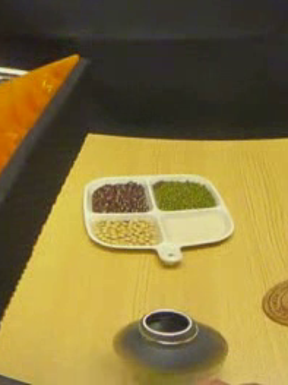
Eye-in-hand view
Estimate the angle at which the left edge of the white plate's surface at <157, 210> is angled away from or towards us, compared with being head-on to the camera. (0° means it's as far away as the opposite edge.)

away from us by 2 degrees

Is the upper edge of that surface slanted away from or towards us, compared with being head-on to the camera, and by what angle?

away from us by 47 degrees

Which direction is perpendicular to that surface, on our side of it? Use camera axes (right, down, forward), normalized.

(-0.03, -0.76, -0.65)

